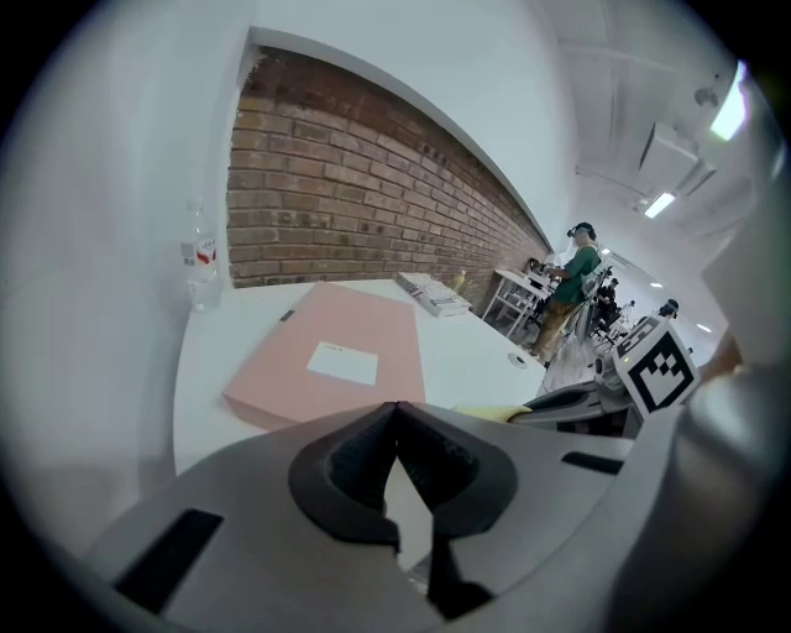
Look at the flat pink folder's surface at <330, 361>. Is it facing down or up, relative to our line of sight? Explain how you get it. Normal (right, down, forward): [0.28, -0.81, -0.52]
Result: Up
